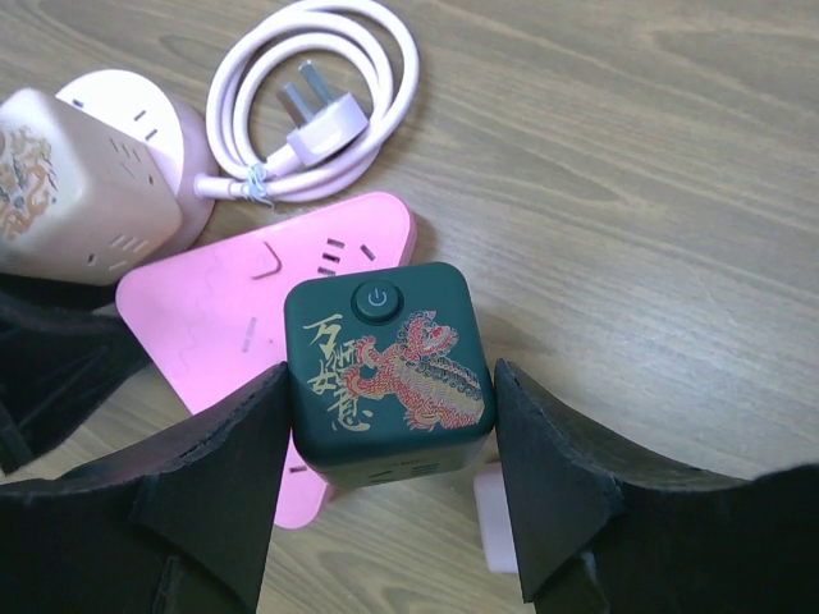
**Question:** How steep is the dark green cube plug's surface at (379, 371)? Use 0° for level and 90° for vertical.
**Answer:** 28 deg.

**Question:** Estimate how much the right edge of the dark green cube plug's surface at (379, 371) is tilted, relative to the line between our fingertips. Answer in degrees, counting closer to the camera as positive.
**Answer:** -3

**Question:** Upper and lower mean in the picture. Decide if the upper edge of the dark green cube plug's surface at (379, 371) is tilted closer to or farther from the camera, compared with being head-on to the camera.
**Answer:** Farther from the camera.

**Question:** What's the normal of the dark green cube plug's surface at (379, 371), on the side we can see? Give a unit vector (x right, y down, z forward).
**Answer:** x=0.04, y=-0.44, z=-0.90

